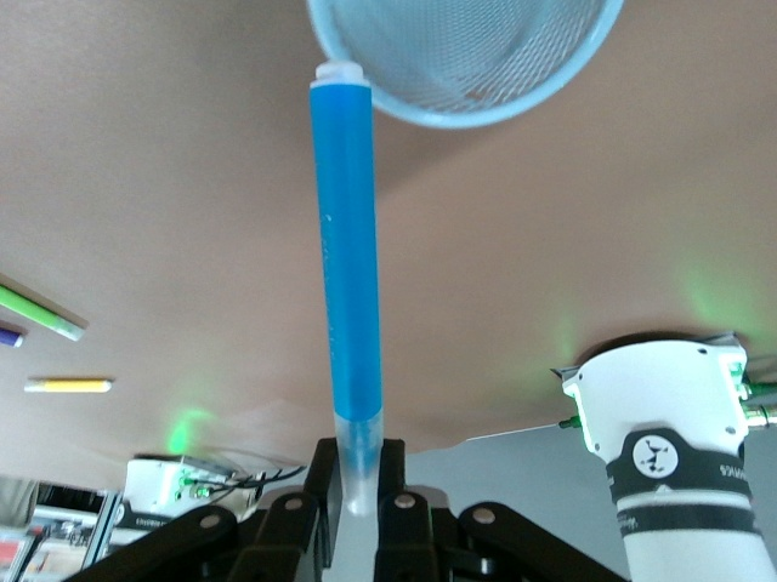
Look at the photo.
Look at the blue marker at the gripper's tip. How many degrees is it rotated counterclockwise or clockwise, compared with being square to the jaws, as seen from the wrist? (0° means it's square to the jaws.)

1° CCW

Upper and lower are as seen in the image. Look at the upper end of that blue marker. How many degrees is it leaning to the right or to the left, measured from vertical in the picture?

4° left

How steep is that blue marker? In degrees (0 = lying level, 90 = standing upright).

36°

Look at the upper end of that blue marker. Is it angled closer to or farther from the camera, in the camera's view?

closer

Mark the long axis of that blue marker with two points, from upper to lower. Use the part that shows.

column 337, row 62 and column 365, row 513

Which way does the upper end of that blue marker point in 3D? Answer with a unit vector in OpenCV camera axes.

(-0.03, -0.94, -0.35)

